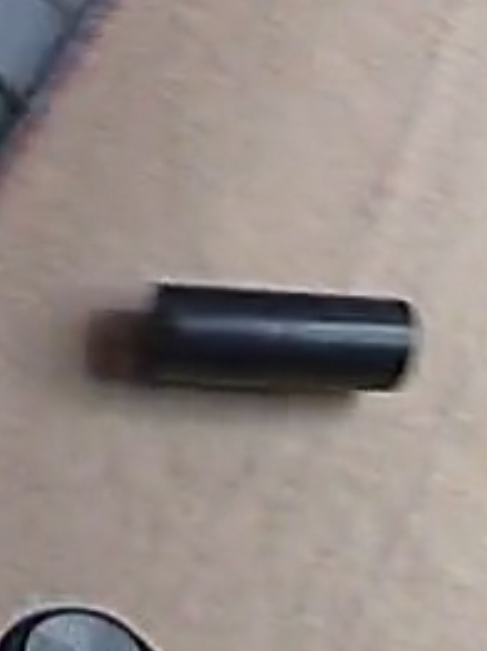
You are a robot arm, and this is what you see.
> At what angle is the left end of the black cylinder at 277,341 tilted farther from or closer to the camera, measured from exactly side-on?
Closer to the camera by 24°.
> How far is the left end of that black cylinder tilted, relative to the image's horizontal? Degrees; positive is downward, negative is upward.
-4
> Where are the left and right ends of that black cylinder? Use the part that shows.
140,331 and 413,348
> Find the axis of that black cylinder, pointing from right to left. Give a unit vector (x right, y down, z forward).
[-0.92, -0.10, -0.38]
